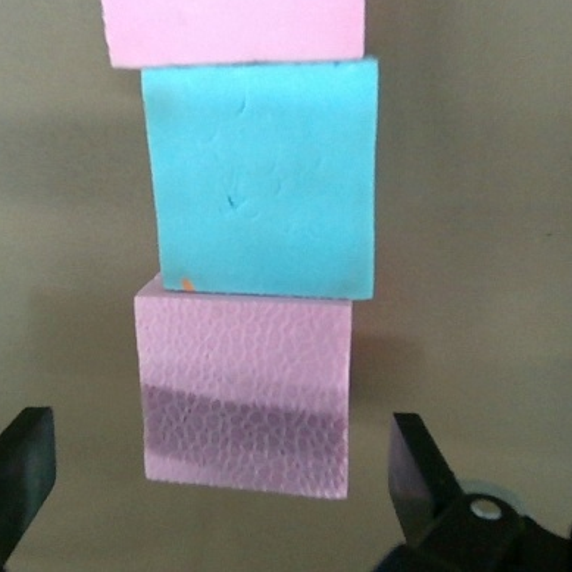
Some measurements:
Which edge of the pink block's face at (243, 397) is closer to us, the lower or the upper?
Upper.

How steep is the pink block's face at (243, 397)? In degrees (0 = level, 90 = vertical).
4 degrees.

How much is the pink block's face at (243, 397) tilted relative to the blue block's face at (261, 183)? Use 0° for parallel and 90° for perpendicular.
2 degrees.

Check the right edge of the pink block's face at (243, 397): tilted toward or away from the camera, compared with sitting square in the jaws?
Toward.

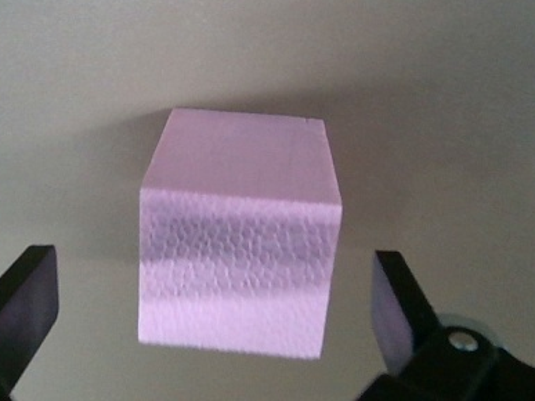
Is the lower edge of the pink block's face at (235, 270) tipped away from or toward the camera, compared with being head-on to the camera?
Away.

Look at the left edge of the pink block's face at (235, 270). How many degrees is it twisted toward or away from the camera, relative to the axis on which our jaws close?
2 degrees away.

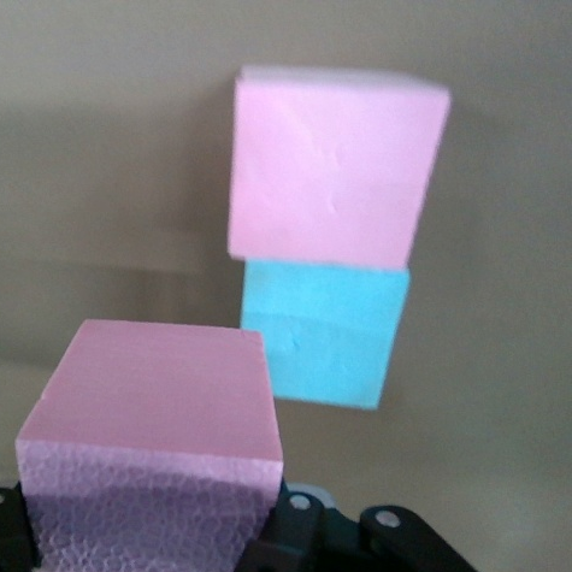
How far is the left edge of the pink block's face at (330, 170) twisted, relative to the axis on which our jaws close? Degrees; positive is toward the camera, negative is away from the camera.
-8

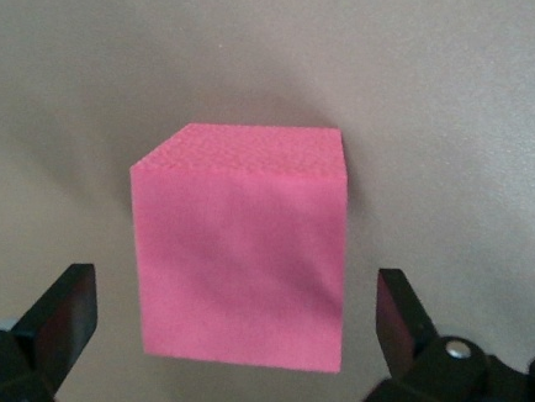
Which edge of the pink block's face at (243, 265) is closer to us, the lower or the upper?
Upper.

